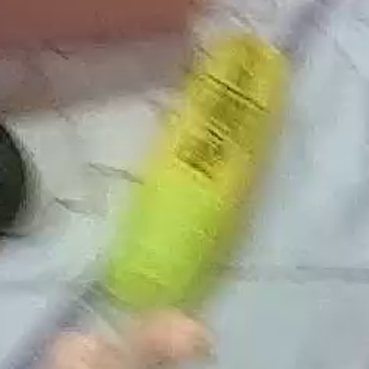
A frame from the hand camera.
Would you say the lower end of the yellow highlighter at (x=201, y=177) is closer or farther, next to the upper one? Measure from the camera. Closer.
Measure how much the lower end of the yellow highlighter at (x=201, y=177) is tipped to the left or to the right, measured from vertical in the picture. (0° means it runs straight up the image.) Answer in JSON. {"direction": "left", "degrees": 22}
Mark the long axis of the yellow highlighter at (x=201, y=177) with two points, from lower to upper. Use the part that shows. (x=140, y=317) and (x=256, y=35)
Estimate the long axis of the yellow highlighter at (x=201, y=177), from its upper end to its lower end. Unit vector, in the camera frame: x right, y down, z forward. (-0.29, 0.63, -0.72)
